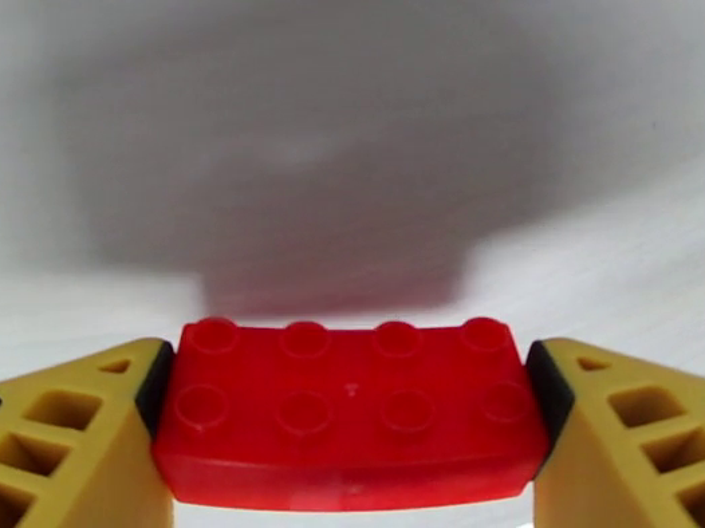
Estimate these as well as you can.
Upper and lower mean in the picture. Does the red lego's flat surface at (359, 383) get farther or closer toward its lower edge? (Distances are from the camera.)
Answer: Closer.
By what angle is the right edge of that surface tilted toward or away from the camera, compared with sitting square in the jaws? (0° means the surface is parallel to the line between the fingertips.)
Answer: 2° away from the camera.
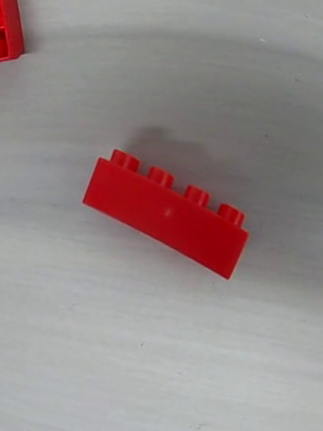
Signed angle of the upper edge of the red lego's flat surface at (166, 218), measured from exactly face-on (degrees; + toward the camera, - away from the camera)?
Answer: 2
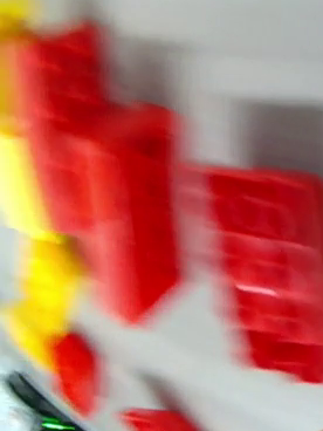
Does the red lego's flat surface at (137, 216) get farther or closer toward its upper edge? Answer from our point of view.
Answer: Closer.
